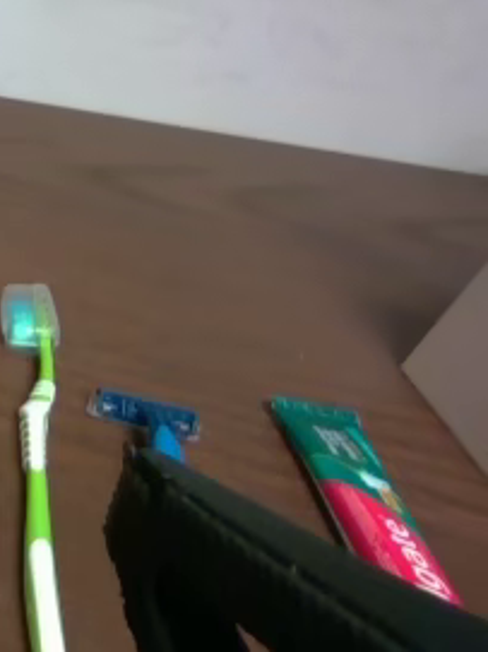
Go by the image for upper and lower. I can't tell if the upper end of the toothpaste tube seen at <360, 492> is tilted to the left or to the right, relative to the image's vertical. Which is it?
to the left
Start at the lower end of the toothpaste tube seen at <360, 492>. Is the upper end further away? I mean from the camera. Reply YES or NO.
YES
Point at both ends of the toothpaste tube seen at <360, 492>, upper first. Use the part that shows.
<299, 390> and <432, 610>
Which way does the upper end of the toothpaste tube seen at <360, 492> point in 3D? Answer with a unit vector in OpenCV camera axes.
[-0.22, -0.51, 0.83]
